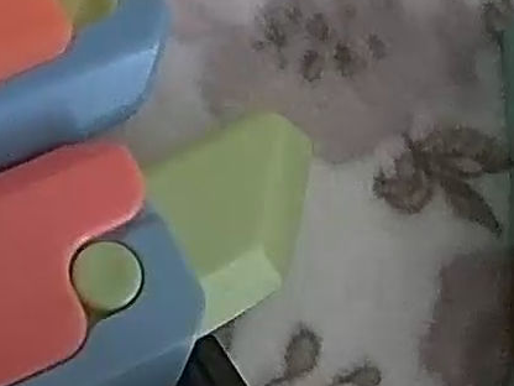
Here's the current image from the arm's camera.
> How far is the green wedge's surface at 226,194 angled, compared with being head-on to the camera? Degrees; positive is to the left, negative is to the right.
-14
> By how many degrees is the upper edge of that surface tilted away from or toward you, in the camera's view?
away from me by 21°
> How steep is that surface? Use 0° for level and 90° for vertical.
5°
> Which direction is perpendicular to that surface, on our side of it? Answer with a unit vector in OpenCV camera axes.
x=0.27, y=-0.34, z=-0.90
